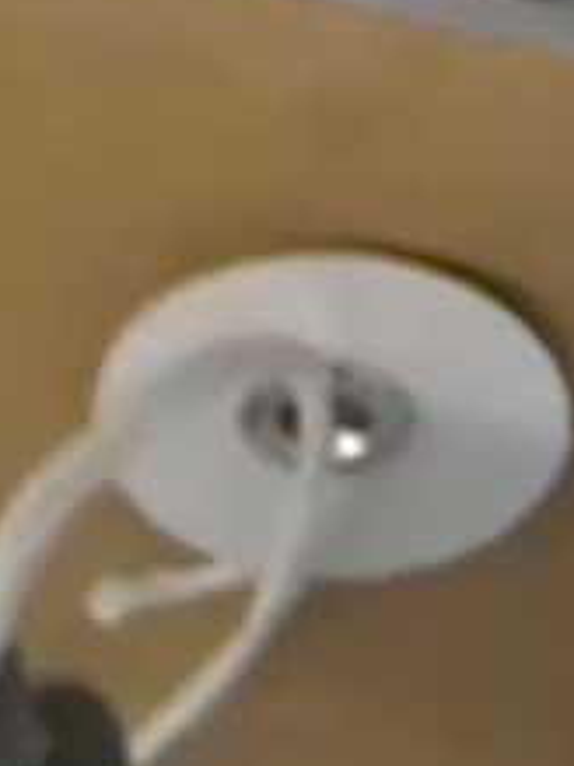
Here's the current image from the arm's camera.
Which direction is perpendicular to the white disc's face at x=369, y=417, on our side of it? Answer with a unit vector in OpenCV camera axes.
x=-0.02, y=0.76, z=-0.65
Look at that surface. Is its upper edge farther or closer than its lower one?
closer
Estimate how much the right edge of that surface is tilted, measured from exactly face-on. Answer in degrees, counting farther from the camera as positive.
0
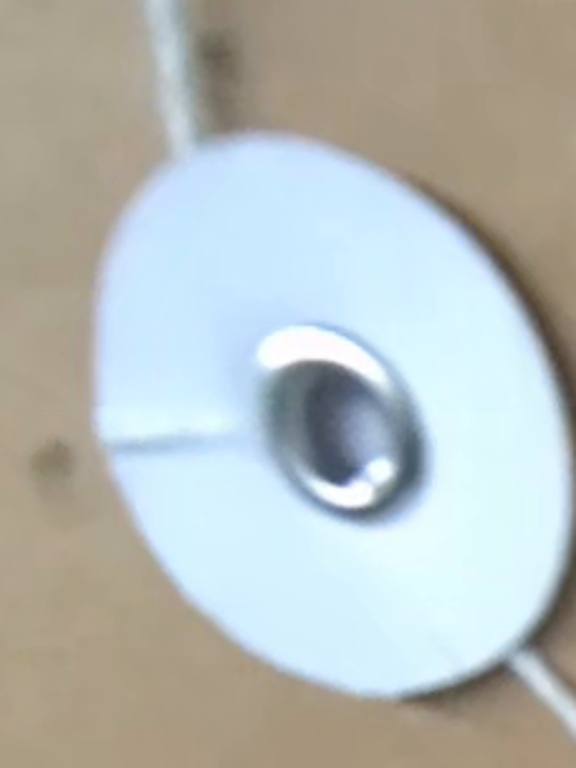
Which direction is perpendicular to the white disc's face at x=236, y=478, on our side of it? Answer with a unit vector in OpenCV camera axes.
x=-0.54, y=0.30, z=-0.79
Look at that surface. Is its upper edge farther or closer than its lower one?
closer
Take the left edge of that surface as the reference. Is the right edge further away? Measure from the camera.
no
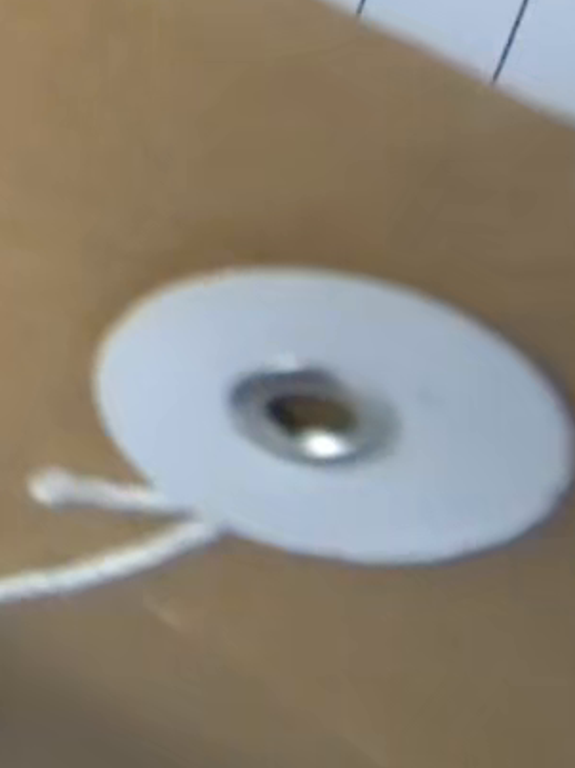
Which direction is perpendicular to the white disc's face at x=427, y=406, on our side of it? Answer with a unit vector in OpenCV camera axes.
x=0.02, y=0.71, z=-0.70
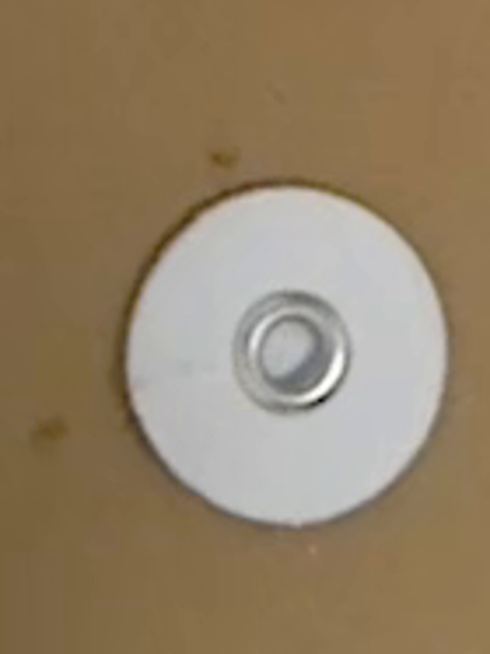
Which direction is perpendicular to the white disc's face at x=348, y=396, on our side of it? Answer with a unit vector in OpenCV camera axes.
x=0.11, y=-0.01, z=-0.99
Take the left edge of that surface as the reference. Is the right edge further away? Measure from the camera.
yes
